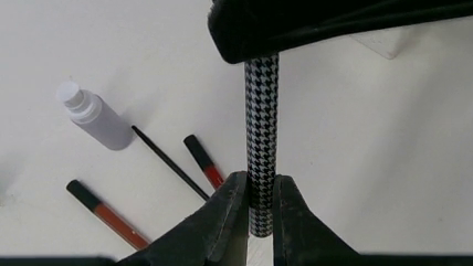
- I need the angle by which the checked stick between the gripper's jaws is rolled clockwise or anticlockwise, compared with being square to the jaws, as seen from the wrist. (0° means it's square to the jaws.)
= 2° clockwise.
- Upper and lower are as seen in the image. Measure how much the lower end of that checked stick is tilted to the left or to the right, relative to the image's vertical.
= 1° left.
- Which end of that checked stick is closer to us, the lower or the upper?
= Upper.
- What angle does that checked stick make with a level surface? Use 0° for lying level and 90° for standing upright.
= 53°.
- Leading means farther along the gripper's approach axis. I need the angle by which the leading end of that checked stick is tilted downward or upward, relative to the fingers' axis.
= 74° up.
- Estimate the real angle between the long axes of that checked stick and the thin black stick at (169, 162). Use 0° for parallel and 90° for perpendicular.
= 69°.
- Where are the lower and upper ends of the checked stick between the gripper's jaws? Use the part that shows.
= (260, 237) and (263, 54)
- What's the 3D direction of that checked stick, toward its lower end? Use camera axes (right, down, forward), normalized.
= [0.02, 0.82, 0.57]
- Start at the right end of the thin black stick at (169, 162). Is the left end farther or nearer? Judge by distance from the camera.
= Farther.
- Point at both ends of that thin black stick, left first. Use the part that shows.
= (132, 126) and (206, 198)
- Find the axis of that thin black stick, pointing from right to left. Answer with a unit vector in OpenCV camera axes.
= [-0.71, -0.64, 0.31]
